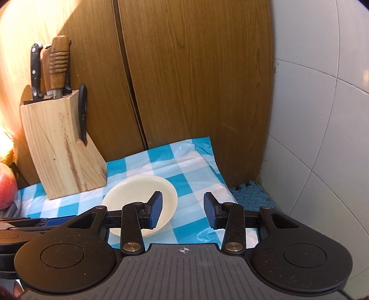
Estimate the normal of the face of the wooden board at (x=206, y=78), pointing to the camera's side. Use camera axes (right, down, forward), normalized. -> [0.32, 0.51, -0.80]
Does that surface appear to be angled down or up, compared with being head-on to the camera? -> Down.
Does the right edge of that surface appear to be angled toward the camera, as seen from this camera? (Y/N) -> N
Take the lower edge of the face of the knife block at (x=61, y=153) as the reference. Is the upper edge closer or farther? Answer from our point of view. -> Closer.
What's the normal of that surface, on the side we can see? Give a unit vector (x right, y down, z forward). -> [0.31, 0.49, -0.81]
